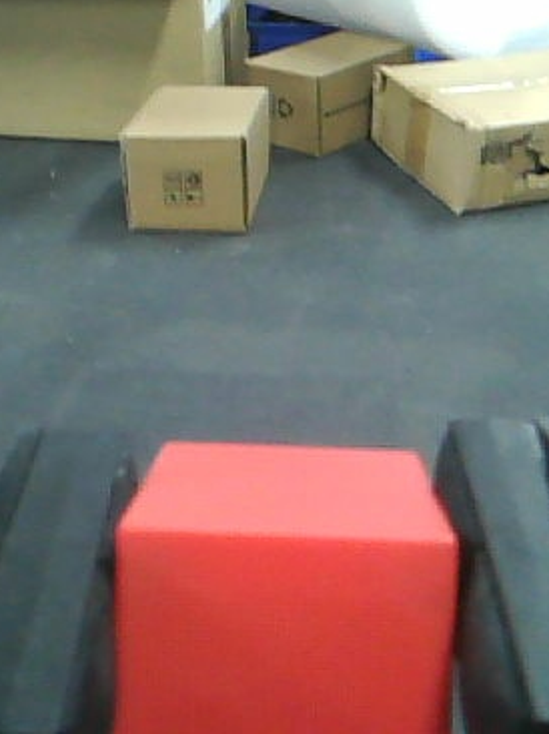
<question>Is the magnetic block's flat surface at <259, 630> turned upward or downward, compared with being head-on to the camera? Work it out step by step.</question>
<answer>Normal (right, down, forward): [0.06, 0.29, -0.96]
Result: downward</answer>
